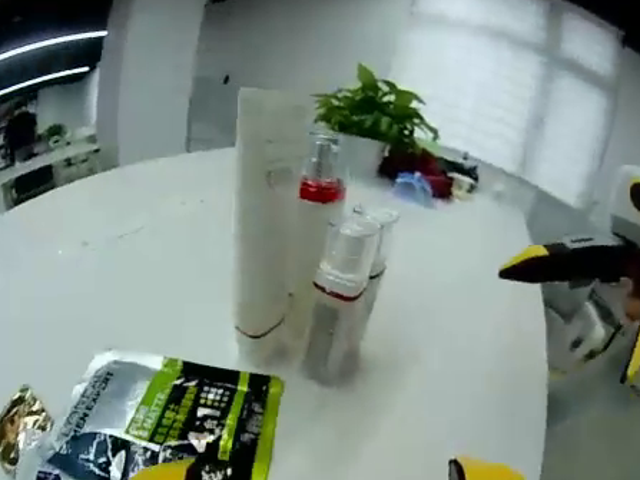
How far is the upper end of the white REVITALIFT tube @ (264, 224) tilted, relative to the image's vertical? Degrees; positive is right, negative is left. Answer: 4
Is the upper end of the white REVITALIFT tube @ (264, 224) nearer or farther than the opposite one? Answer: nearer
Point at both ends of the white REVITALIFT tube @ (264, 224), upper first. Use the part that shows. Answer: (277, 89) and (259, 361)
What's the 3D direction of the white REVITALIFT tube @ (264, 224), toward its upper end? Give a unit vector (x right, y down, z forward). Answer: (0.14, -0.91, -0.39)
